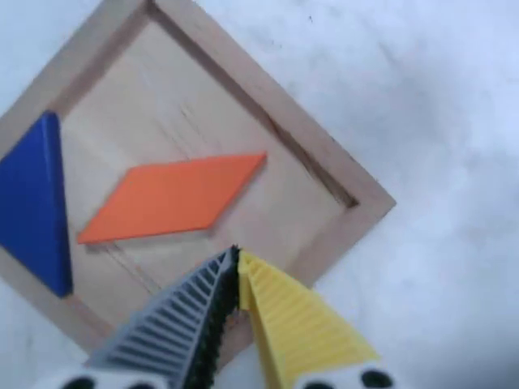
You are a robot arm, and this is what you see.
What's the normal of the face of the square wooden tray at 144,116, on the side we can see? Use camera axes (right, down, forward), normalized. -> x=-0.02, y=0.12, z=-0.99
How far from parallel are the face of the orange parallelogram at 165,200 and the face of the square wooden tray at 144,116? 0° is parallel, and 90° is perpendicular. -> 3°
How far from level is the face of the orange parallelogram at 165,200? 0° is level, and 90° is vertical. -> 3°
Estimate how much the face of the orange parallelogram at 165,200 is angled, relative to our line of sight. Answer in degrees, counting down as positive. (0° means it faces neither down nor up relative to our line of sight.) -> 5
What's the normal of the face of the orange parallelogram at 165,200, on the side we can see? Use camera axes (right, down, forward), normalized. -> x=-0.05, y=0.07, z=-1.00
